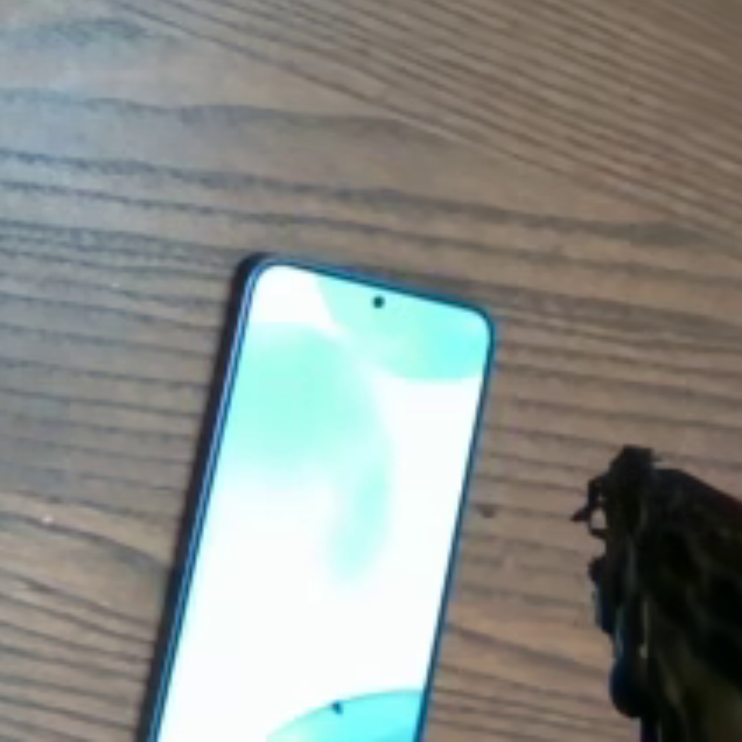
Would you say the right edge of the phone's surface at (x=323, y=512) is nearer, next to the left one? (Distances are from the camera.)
No
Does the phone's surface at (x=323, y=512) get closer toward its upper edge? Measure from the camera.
Yes
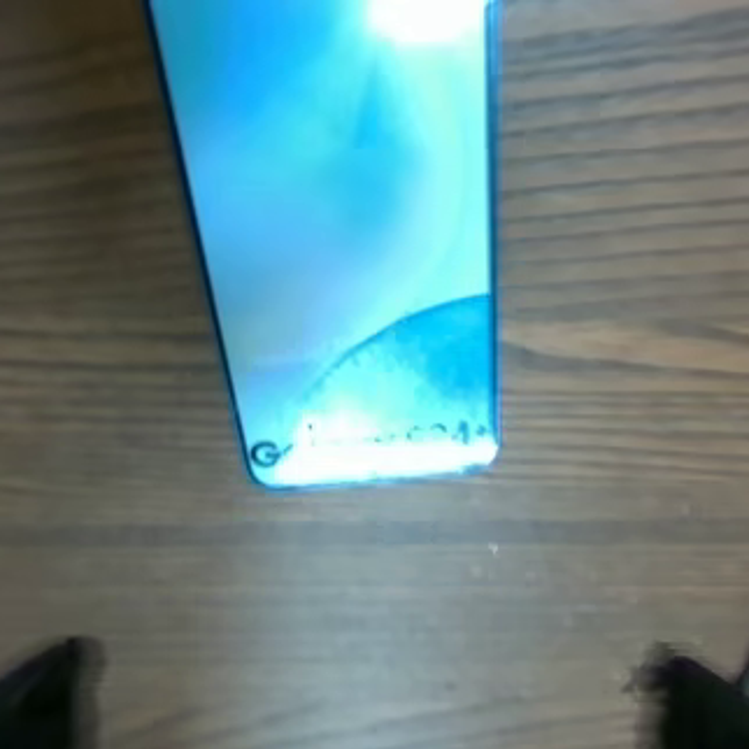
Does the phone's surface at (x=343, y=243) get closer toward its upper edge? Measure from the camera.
Yes
